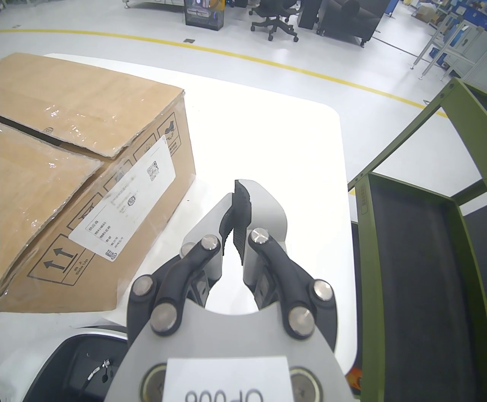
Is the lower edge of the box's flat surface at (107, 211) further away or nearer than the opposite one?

further away

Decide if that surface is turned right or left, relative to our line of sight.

right

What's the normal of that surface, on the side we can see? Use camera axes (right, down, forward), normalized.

x=0.94, y=0.35, z=-0.07

